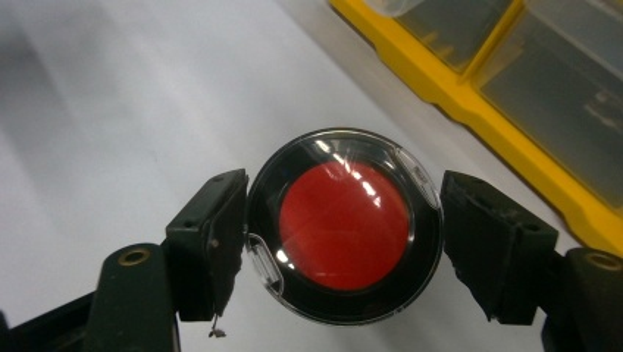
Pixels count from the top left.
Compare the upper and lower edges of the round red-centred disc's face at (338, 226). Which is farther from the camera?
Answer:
Upper.
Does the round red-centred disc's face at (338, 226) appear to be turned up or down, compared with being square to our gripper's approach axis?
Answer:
Up.
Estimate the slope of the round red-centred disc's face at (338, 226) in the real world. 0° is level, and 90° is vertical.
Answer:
3 degrees.
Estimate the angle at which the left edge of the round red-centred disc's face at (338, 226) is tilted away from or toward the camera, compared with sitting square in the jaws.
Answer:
2 degrees away.
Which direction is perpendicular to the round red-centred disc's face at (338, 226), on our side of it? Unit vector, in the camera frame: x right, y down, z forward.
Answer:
[-0.03, -0.32, -0.95]
